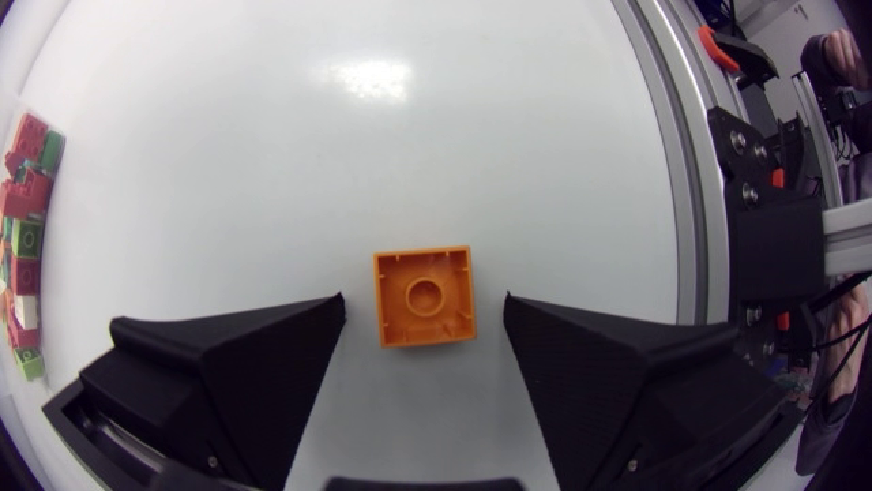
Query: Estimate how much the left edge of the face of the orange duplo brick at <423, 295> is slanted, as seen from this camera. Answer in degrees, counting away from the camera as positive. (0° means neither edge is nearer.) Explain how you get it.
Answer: Normal (right, down, forward): [0.15, -0.05, -0.99]
Result: -6
